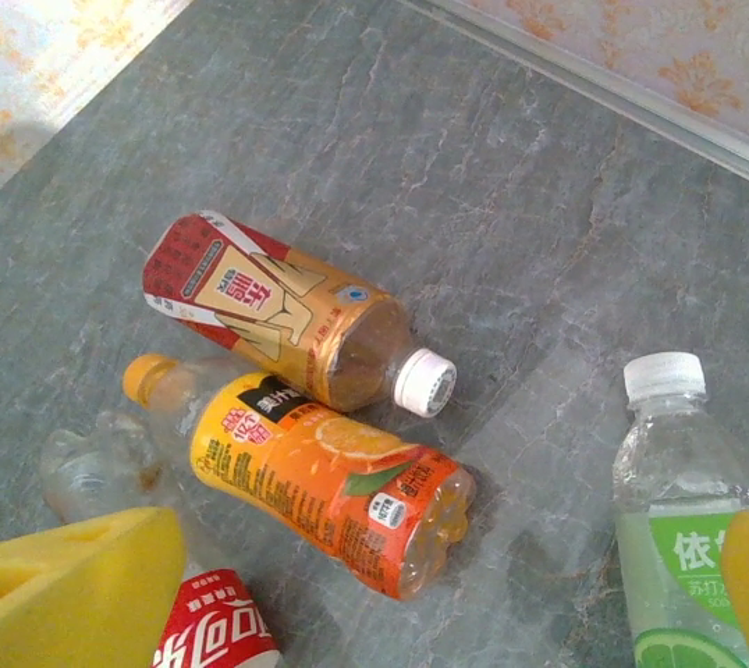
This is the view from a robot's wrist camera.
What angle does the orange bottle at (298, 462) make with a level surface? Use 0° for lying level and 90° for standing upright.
2°
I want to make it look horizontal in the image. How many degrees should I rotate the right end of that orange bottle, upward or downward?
turn it up by 29°
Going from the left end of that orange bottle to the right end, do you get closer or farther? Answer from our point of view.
closer
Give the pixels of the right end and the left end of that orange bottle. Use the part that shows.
(457, 549) and (127, 368)
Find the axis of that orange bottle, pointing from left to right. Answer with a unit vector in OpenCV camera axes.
x=0.79, y=0.30, z=-0.53
